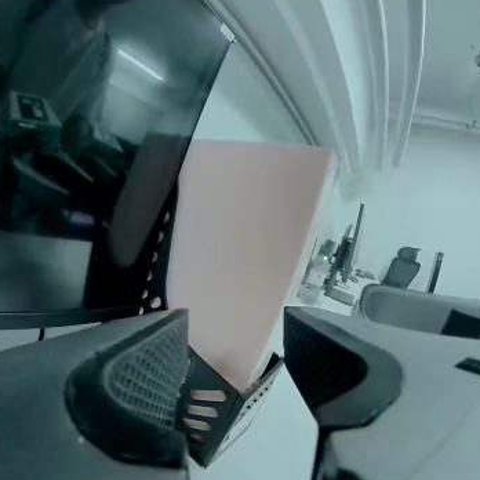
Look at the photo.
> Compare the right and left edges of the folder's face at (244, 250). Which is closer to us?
Right
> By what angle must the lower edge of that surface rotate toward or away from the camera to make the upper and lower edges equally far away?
Turn it 2 deg away from the camera
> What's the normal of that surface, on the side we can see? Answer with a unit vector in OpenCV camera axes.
(-0.47, -0.07, -0.88)
